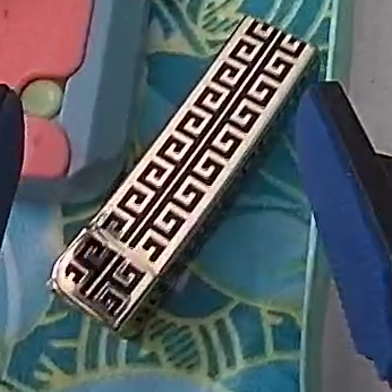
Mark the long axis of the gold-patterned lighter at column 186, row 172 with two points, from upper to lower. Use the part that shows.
column 285, row 27 and column 81, row 311
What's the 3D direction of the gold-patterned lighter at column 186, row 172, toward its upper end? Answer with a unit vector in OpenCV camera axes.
[0.56, -0.81, 0.18]
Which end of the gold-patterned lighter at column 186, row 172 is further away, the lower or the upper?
Upper.
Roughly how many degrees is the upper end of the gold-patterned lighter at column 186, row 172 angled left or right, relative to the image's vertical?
Right by 36°.
